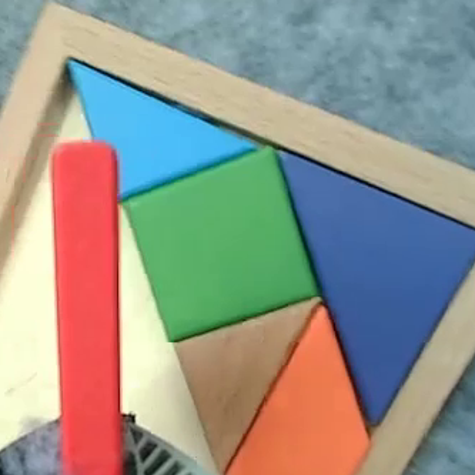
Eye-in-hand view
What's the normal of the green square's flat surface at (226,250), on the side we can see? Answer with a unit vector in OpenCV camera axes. x=0.08, y=0.06, z=-0.99
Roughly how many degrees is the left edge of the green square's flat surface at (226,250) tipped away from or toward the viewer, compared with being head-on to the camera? Toward by 4 deg.
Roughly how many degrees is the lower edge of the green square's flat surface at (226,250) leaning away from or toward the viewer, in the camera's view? Away by 5 deg.
